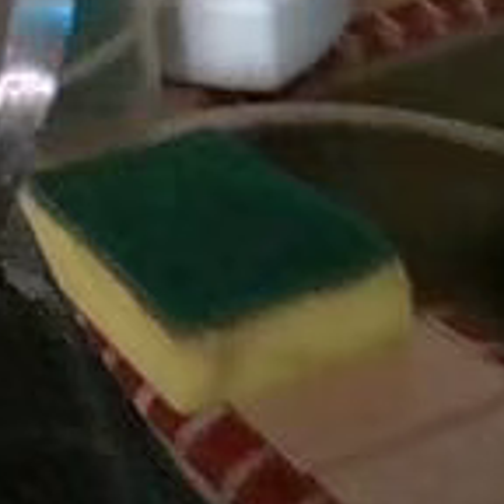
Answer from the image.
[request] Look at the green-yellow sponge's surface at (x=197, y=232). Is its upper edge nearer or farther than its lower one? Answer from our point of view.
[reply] farther
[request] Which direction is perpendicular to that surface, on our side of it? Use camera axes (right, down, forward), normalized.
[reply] [0.00, -0.81, -0.59]
